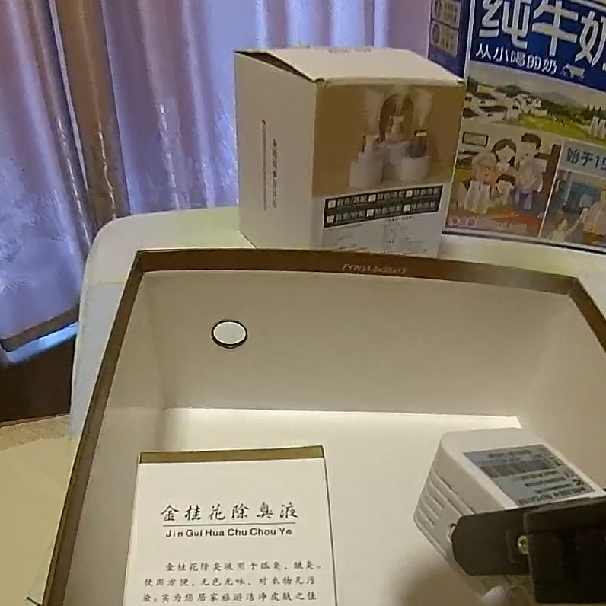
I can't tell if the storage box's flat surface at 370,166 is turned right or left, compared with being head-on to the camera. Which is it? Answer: Right.
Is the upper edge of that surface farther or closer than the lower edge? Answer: Closer.
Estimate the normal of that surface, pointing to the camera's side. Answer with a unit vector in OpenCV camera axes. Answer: x=0.45, y=0.54, z=-0.71
